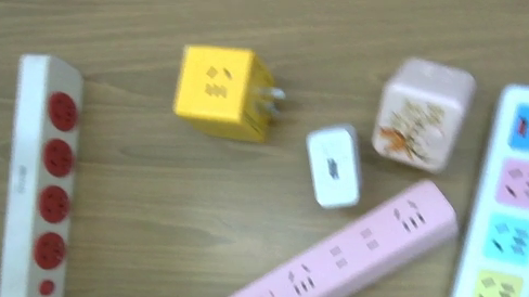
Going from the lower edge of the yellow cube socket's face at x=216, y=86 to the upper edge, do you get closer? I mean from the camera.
no
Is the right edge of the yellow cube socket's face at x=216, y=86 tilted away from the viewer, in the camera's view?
no
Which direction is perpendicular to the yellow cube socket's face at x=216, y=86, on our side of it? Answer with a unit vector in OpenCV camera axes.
[-0.31, -0.30, -0.90]
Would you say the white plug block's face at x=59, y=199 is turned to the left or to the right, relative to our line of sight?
to the right
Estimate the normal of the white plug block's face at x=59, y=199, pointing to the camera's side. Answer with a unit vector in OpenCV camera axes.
[0.93, -0.01, -0.37]
